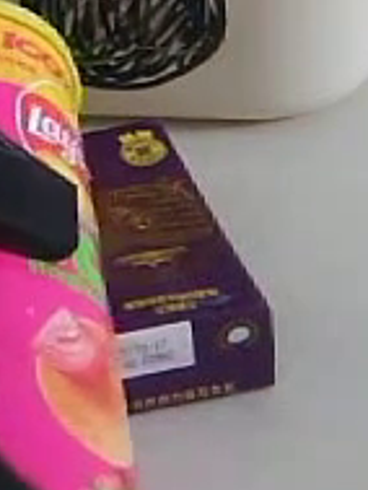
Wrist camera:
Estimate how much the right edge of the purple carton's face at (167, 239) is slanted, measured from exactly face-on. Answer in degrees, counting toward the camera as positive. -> 7
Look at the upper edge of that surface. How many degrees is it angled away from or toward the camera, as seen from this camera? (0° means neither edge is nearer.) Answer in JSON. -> {"direction": "away", "degrees": 46}
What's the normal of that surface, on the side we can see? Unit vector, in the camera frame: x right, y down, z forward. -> (-0.08, -0.71, -0.70)
